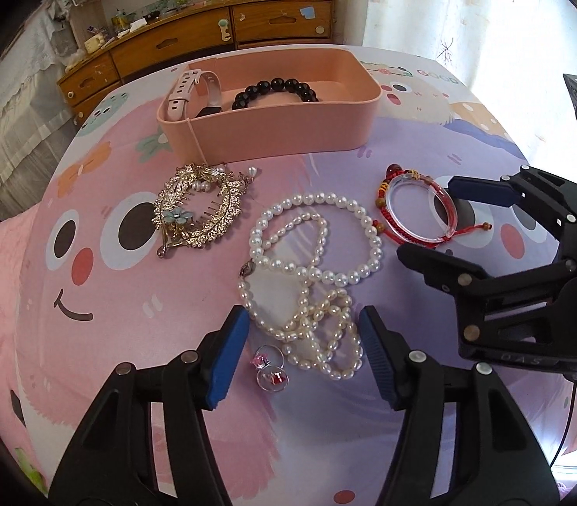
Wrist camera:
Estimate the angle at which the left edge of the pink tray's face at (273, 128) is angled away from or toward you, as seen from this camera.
toward by 4°
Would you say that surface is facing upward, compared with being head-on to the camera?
nope
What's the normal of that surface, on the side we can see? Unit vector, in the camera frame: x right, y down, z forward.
(0.11, 0.92, -0.38)
